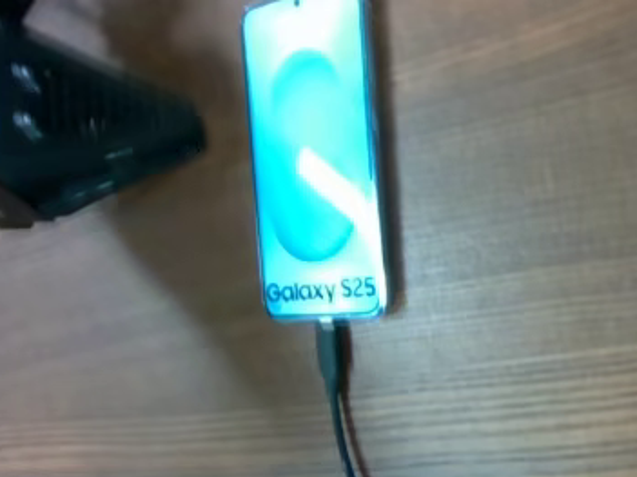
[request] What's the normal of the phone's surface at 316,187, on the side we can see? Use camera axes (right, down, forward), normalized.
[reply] [-0.63, -0.05, -0.77]
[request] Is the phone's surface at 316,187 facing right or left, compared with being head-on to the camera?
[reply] left
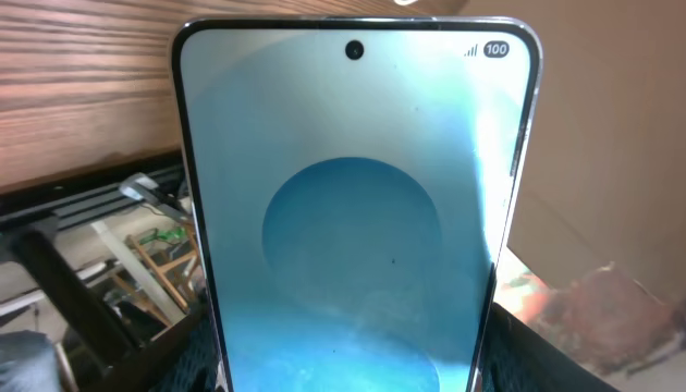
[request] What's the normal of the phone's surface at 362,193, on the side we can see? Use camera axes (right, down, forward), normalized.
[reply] [-0.05, 0.36, -0.93]
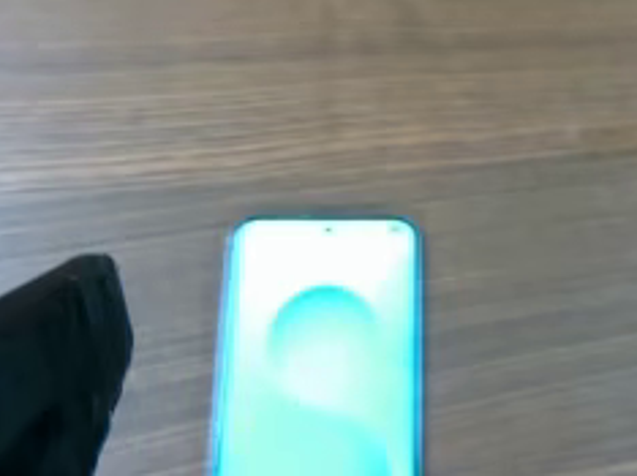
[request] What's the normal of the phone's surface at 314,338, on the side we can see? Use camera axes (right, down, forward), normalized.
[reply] [0.02, -0.14, -0.99]
